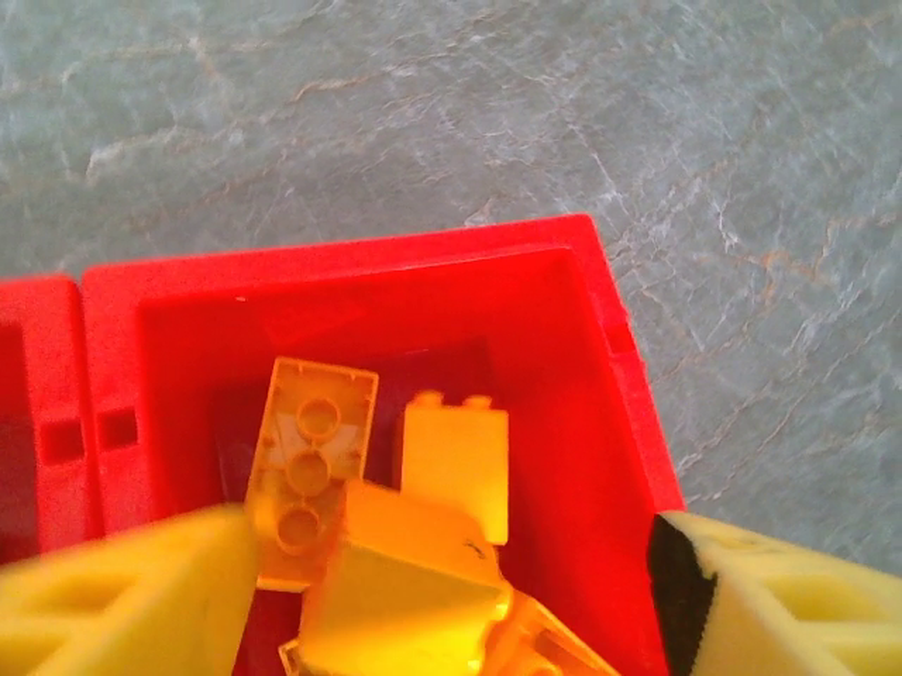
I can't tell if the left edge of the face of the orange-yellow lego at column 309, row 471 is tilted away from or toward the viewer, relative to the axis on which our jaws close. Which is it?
Toward the viewer.

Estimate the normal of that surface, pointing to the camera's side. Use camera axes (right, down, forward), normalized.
x=0.25, y=-0.30, z=-0.92

